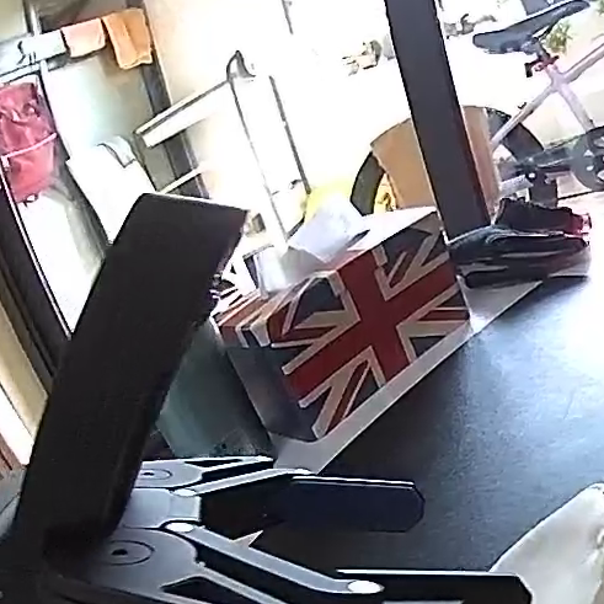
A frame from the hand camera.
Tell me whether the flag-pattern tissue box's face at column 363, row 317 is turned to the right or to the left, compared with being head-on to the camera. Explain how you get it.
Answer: Normal (right, down, forward): [0.47, 0.02, -0.88]
Result: To the right.
